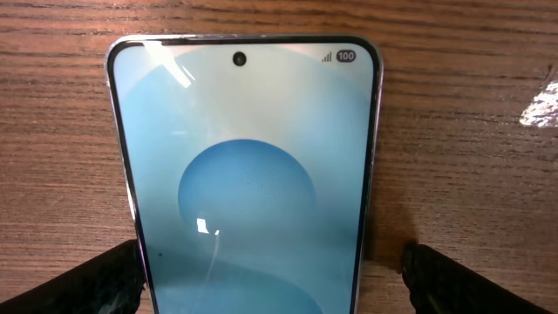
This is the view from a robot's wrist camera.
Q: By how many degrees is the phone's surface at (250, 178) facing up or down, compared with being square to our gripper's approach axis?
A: up by 8 degrees
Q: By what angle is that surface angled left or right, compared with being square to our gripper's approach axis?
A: right by 1 degree
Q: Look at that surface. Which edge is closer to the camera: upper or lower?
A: the upper edge
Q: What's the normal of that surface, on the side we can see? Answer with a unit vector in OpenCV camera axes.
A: (0.02, 0.32, -0.95)
